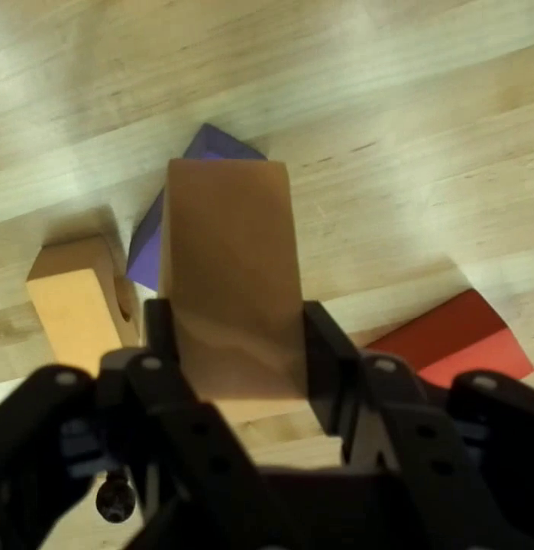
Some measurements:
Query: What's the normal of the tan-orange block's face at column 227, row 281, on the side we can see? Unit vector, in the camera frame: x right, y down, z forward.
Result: (0.23, -0.34, -0.91)
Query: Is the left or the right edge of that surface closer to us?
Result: left
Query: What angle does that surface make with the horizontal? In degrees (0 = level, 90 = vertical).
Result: 51°
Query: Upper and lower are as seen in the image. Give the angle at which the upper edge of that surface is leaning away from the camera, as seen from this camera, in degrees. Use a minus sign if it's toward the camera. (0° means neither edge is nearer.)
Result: 19
